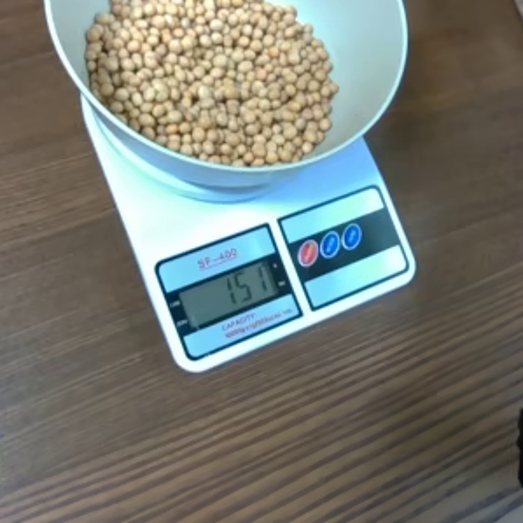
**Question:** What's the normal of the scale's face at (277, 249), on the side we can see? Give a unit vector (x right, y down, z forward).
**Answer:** x=0.24, y=-0.11, z=-0.96

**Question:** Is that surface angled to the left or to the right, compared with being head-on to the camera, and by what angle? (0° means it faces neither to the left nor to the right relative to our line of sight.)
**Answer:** 16 degrees to the right

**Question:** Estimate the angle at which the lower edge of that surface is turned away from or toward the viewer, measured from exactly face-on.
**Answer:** 8 degrees toward the viewer

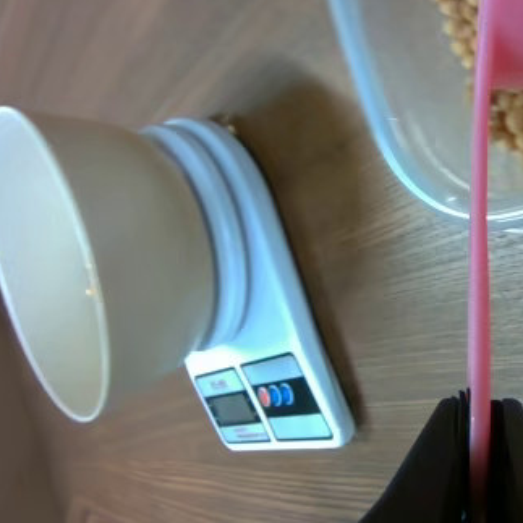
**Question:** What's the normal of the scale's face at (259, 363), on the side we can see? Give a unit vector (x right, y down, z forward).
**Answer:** x=-0.80, y=0.33, z=-0.50

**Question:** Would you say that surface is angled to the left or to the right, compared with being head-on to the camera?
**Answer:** To the left

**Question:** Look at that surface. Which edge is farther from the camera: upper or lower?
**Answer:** The lower edge

